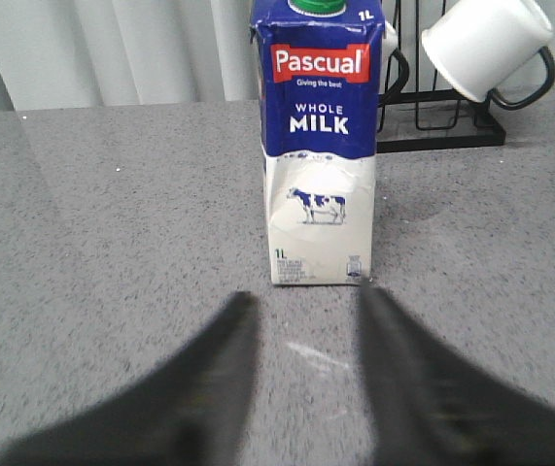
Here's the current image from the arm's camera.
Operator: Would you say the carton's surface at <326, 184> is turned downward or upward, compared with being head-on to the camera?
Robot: down
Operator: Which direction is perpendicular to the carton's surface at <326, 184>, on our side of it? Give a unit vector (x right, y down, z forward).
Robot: [-0.13, 0.58, -0.80]
